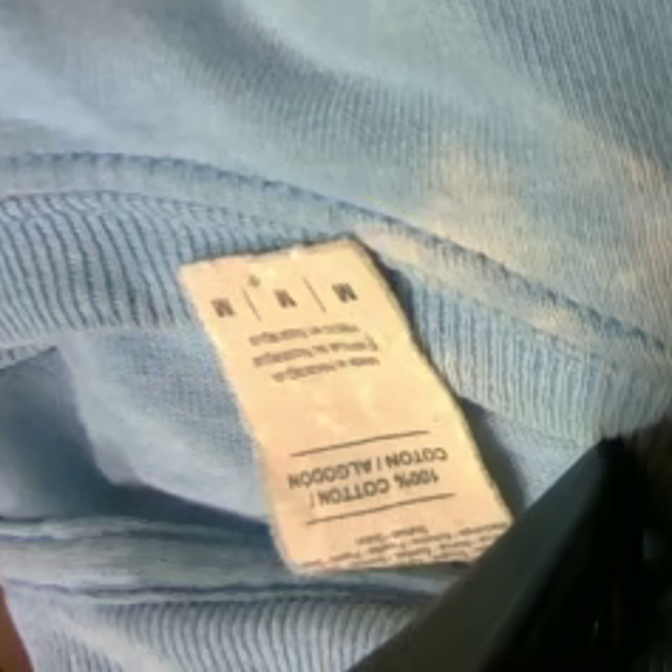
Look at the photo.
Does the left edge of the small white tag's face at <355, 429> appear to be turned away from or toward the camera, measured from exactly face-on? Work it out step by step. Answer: Normal (right, down, forward): x=-0.51, y=0.49, z=-0.70
Result: Away.
